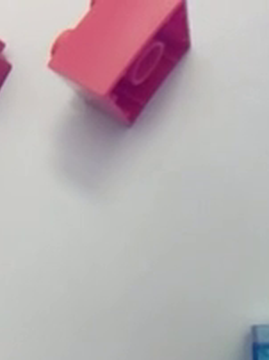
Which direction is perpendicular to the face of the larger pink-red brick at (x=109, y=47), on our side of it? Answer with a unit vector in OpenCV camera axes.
(-0.20, -0.10, -0.97)
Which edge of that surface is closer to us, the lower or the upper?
lower
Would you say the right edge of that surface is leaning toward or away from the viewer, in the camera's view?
toward
